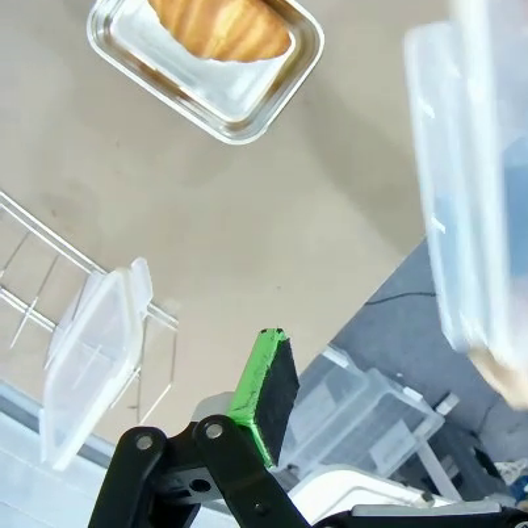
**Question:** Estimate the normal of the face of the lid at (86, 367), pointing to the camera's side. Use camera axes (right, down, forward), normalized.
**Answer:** (-0.72, -0.43, -0.55)

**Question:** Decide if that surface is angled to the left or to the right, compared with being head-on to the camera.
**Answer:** to the left

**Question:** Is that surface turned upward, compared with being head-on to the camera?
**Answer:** yes

